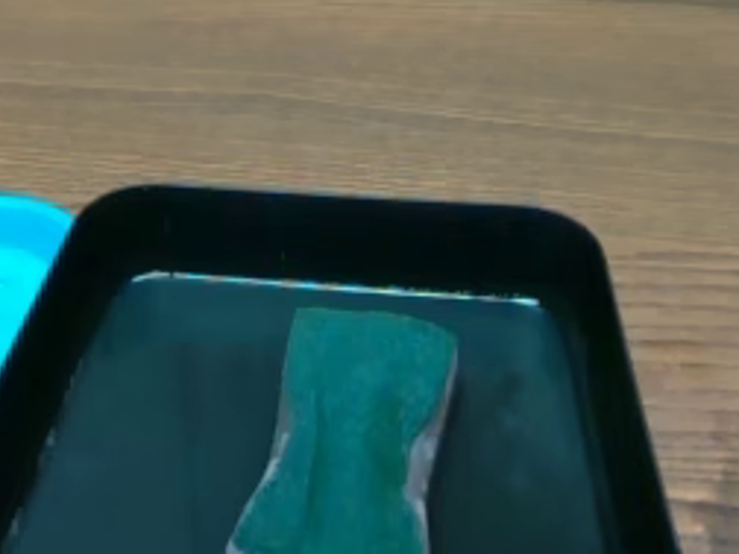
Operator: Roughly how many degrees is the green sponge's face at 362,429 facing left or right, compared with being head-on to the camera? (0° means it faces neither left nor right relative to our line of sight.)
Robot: 1° right.
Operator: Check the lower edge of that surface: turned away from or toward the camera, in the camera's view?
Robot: Toward the camera.
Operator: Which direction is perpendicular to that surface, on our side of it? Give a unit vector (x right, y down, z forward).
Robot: [0.02, -0.74, -0.67]
